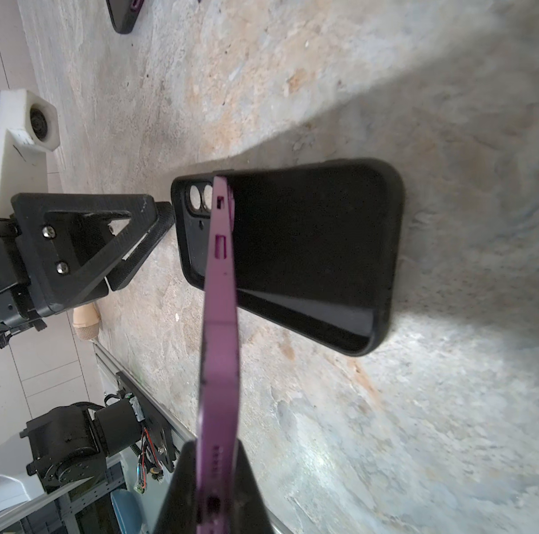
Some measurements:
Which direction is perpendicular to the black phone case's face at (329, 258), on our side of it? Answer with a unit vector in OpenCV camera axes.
[-0.69, 0.22, -0.69]
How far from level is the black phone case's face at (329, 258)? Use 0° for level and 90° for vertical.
0°
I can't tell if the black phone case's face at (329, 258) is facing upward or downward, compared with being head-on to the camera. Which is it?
down
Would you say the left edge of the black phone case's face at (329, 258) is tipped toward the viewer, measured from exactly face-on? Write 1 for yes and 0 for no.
0
